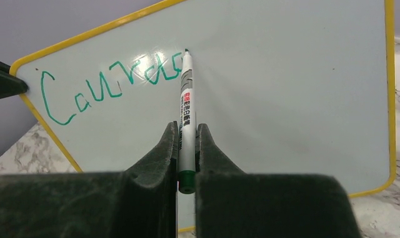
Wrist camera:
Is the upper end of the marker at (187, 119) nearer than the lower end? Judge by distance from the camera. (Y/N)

N

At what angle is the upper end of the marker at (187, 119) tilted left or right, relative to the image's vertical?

0°.

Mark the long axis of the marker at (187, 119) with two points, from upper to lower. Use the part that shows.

(187, 49) and (187, 193)

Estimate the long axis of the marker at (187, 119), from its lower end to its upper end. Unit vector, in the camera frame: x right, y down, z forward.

x=-0.05, y=-0.62, z=0.78

